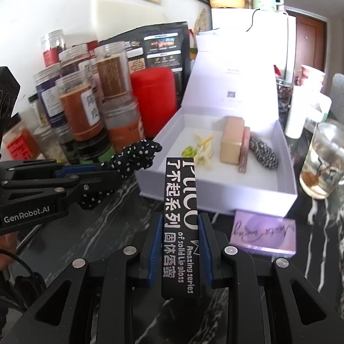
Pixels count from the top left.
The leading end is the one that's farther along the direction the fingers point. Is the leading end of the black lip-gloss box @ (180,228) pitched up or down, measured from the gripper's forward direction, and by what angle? 35 degrees up
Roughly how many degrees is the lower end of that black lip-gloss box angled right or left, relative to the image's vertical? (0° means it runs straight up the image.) 1 degree right
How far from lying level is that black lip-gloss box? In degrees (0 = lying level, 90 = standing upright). 6 degrees
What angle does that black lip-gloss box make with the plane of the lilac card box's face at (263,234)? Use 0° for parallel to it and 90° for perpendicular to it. 6 degrees
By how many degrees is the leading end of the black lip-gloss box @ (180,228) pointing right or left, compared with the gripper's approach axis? 1 degree left
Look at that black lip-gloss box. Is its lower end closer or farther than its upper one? closer
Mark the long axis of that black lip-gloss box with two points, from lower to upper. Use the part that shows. (180,299) and (179,157)
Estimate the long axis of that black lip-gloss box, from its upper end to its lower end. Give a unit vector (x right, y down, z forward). (-0.02, 0.76, -0.65)
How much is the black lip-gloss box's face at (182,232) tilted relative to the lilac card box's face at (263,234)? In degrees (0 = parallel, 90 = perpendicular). 7 degrees
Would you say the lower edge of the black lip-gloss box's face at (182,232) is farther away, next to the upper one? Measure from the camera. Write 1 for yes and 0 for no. 0
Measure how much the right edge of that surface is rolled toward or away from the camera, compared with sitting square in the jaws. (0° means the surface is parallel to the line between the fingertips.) 1 degree toward the camera
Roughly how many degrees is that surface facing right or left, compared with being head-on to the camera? 0 degrees
